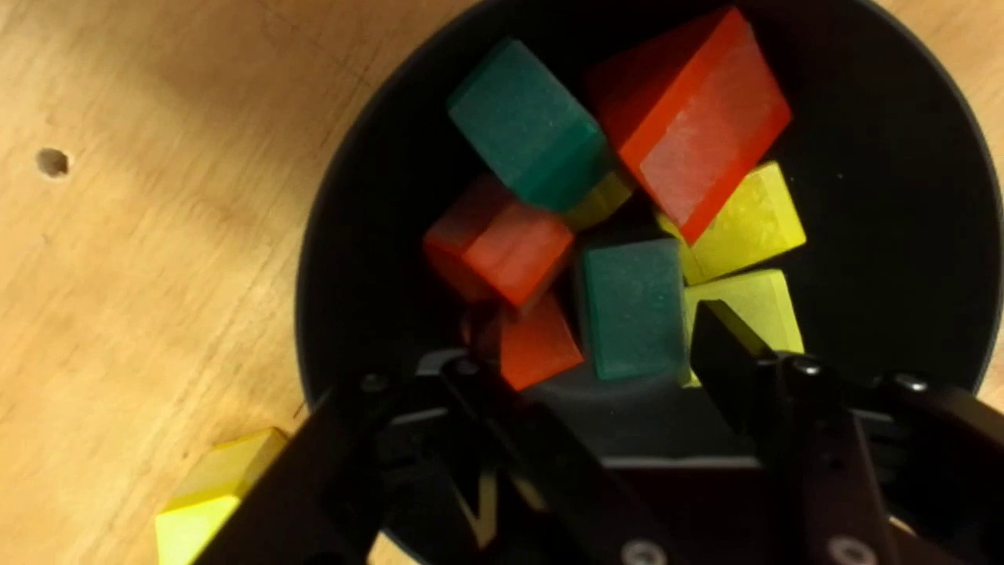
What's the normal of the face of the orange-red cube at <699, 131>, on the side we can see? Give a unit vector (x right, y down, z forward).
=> x=0.39, y=0.26, z=-0.88
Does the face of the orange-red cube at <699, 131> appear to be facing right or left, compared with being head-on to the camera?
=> Right
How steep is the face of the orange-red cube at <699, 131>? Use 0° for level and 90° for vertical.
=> 21 degrees
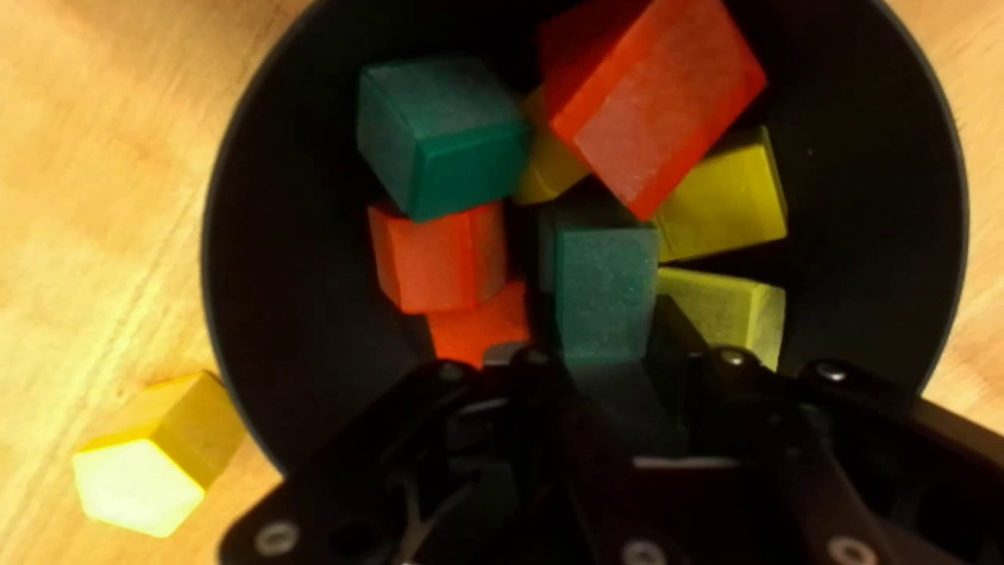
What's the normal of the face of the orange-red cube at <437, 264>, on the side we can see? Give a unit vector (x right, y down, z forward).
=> x=0.10, y=0.35, z=-0.93
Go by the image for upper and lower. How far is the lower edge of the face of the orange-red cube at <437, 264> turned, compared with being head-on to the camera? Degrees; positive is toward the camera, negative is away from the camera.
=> -19
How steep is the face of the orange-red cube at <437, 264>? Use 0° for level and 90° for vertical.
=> 6 degrees
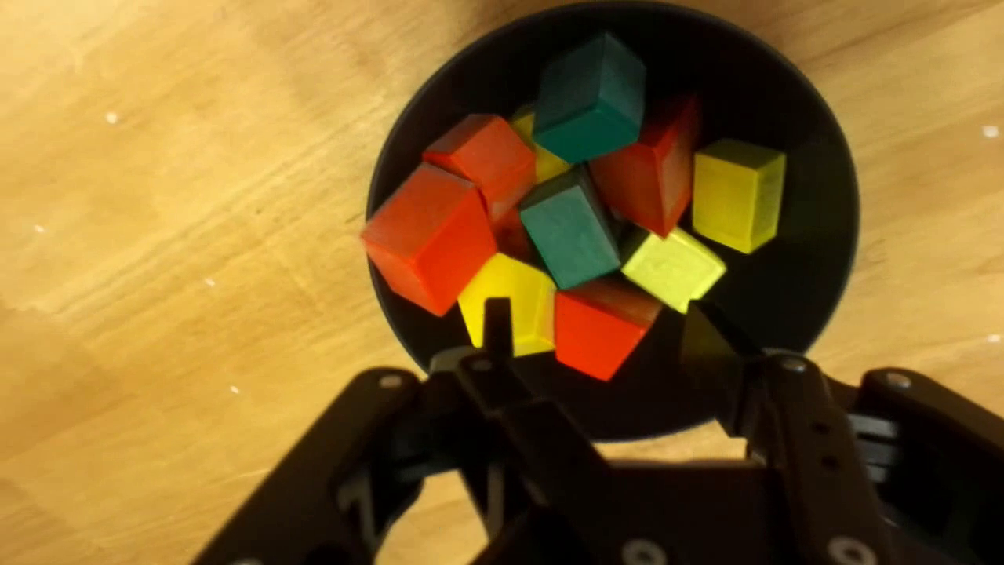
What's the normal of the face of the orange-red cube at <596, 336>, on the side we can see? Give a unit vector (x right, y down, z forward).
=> x=-0.44, y=0.48, z=-0.76
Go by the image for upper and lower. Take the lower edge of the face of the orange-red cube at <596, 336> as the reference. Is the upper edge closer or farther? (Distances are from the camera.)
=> Closer
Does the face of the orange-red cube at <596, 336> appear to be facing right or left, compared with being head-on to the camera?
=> Left
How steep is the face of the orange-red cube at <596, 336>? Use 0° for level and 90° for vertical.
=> 21 degrees
